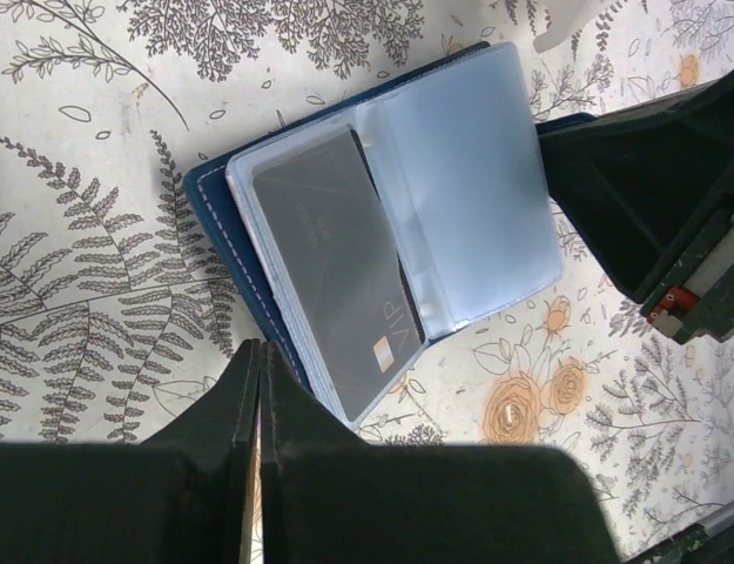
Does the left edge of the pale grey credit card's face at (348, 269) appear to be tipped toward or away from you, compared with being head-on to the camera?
Toward.
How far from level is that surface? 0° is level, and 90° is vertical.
10°.
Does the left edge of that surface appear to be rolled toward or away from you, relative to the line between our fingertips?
Toward.
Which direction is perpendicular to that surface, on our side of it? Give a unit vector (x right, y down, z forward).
(0.74, 0.01, -0.68)
